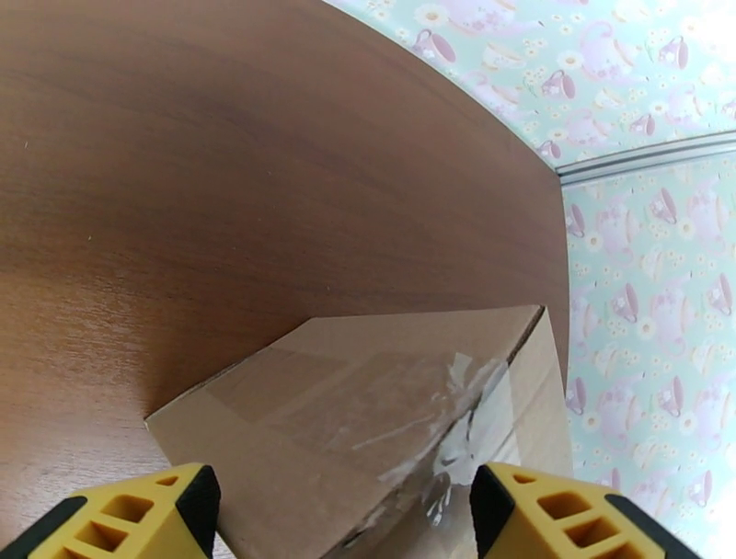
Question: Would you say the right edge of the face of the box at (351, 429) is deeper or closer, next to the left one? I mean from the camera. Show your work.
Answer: Normal (right, down, forward): (-0.35, -0.91, -0.21)
Result: Closer.

